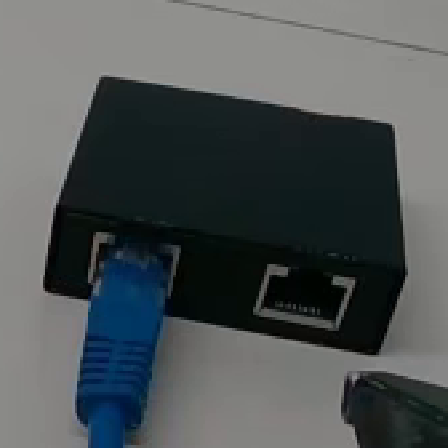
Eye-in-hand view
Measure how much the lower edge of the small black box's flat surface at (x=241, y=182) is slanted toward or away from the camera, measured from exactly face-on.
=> toward by 57 degrees
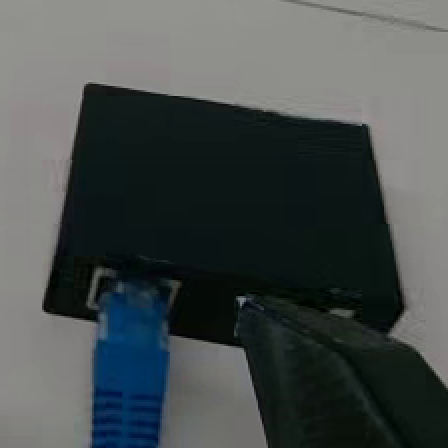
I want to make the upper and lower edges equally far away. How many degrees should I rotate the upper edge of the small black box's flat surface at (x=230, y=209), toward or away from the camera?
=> turn it toward the camera by 46 degrees
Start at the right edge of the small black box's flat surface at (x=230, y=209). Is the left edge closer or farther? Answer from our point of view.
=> closer
